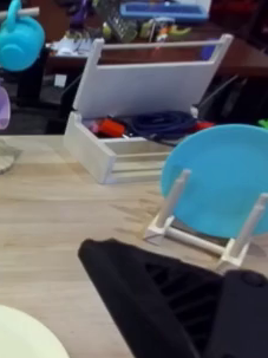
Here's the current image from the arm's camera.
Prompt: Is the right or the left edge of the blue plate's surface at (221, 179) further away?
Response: Left

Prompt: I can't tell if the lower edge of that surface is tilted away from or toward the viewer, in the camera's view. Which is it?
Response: Away

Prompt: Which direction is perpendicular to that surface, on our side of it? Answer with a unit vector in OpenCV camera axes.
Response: [-0.30, 0.24, -0.92]

